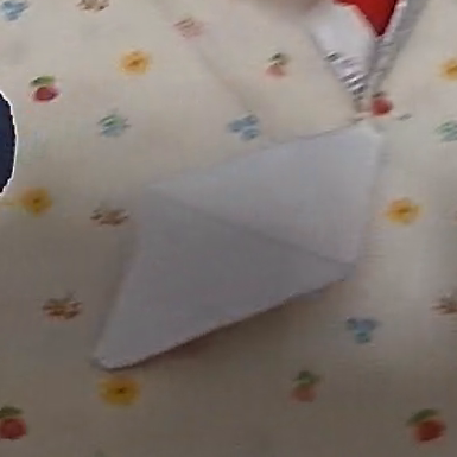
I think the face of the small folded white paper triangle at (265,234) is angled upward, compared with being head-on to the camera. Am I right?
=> Yes
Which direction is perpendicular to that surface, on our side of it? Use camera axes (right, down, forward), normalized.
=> (-0.01, -0.26, -0.96)
